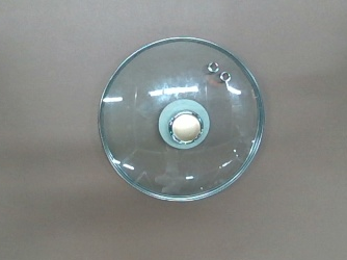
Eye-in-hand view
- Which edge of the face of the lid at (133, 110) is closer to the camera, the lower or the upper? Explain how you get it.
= Normal (right, down, forward): [0.10, 0.19, -0.98]
Result: Upper.
